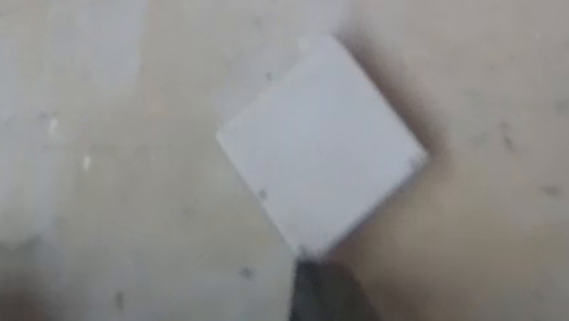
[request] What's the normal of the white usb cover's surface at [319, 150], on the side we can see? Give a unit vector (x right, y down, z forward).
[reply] [0.12, 0.00, -0.99]
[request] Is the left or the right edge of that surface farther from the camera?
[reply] The right edge
